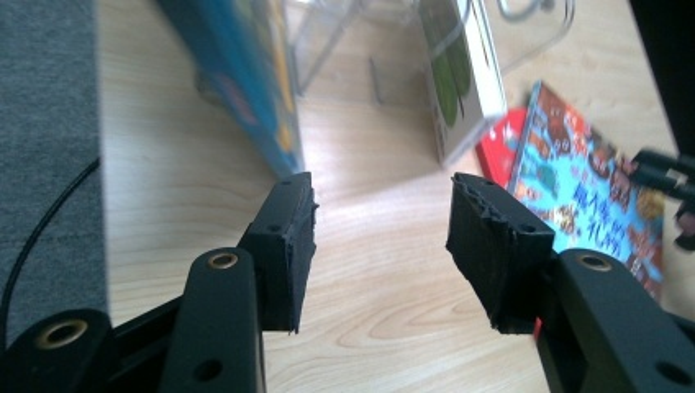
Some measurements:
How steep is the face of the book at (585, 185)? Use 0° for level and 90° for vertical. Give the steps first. Normal (right, down, forward): [0.43, -0.21, -0.87]
Up: [0.43, -0.22, -0.88]
Result: 0 degrees
